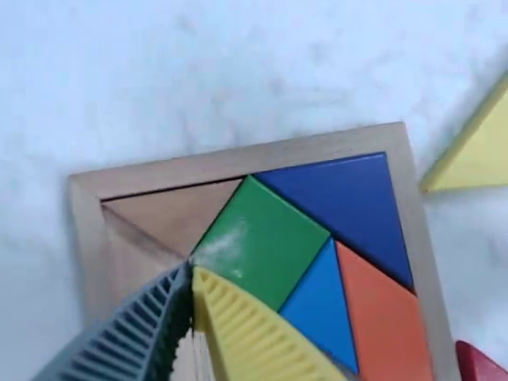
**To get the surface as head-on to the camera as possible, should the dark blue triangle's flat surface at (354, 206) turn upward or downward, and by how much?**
Turn it downward by 2°

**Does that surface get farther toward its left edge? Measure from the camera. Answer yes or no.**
No

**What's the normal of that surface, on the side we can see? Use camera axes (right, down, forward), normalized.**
x=0.17, y=-0.07, z=-0.98

